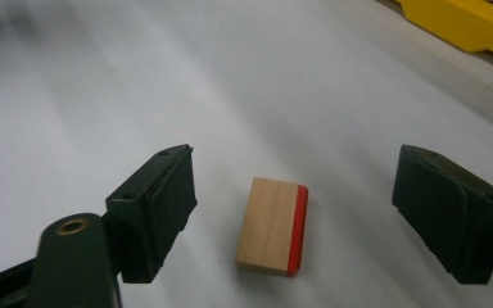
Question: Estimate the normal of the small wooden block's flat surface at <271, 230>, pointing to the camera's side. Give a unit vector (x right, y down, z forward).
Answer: x=-0.11, y=-0.52, z=-0.85

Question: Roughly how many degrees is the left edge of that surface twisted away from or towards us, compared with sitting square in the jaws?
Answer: away from us by 2°

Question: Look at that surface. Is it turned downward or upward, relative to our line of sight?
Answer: upward

